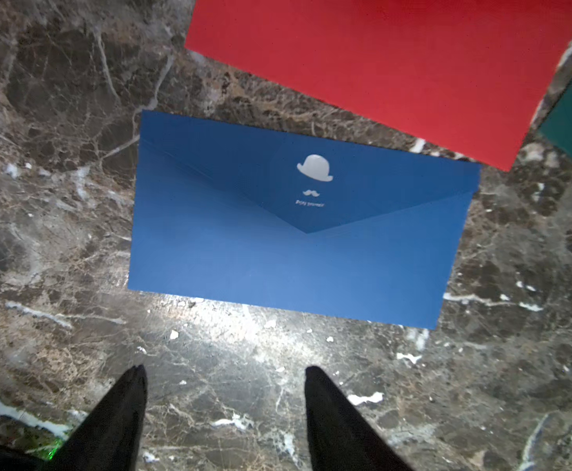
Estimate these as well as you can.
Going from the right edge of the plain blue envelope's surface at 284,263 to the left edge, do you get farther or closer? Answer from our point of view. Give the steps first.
Normal (right, down, forward): [0.25, 0.22, -0.94]
Result: closer
